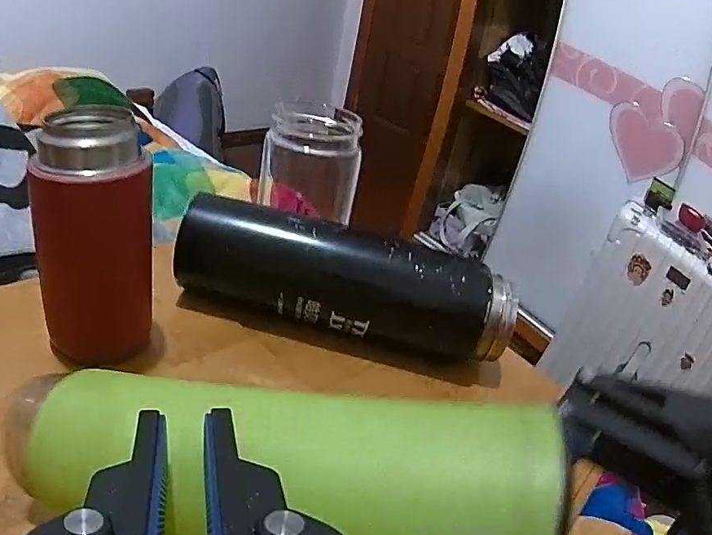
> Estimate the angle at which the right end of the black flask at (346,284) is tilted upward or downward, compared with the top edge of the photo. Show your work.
Ends: right (512,332); left (176,239)
Result: 16° downward
